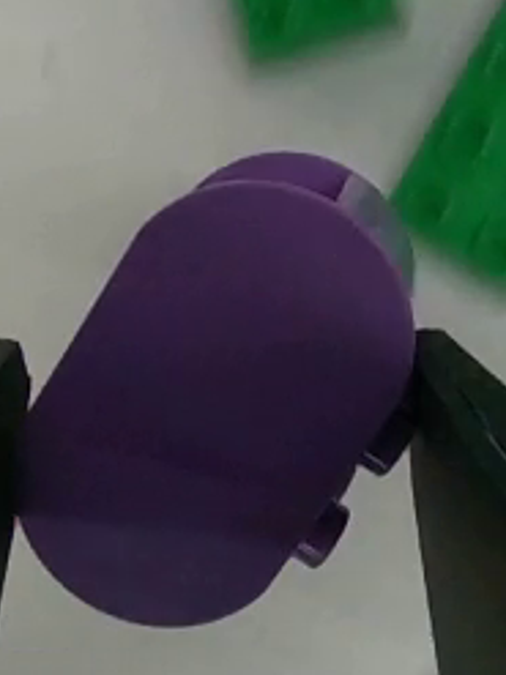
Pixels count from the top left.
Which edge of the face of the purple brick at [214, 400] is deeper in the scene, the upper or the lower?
lower
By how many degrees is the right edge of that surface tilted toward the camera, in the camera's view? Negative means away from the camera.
15
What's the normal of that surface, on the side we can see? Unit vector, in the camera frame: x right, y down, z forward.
[-0.21, 0.22, -0.95]
